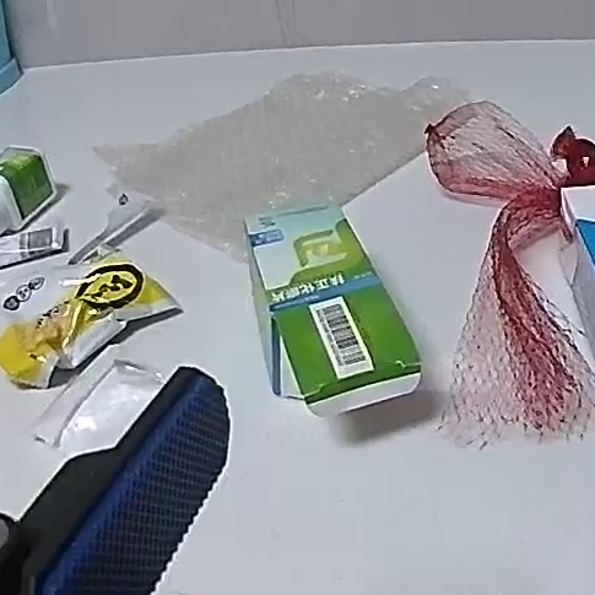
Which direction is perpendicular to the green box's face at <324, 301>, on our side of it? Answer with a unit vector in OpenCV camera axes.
[-0.17, -0.77, -0.62]
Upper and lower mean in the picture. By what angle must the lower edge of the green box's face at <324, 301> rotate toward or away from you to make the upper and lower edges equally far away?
Turn it away from me by 51 deg
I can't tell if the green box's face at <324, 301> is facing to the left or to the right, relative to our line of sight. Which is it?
To the left
